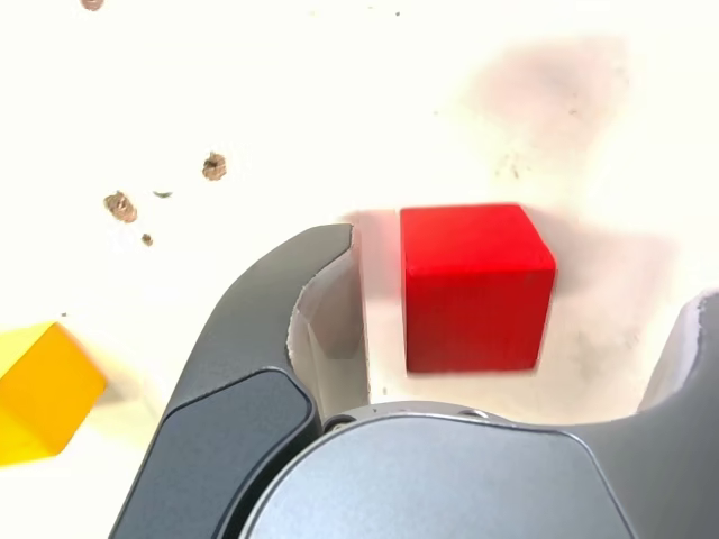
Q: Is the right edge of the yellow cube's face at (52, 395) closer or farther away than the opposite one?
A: farther away
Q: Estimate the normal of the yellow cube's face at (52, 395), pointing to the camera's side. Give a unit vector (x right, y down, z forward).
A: [0.96, -0.16, -0.21]
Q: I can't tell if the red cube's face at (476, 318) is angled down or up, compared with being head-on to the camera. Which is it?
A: down
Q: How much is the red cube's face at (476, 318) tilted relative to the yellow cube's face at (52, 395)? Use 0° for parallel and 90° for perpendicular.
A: 85°
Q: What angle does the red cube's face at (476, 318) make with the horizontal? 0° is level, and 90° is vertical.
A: 2°
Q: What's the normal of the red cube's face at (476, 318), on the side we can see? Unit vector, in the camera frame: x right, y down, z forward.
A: [-0.02, 0.52, -0.86]
